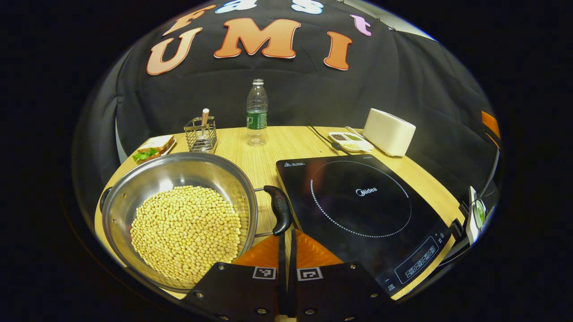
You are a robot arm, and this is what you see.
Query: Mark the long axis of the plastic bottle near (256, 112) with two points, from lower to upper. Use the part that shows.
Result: (256, 145) and (258, 78)
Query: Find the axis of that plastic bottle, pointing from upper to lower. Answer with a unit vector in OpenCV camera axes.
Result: x=-0.06, y=0.91, z=0.41
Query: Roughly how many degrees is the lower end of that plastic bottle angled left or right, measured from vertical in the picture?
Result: 2 degrees left.
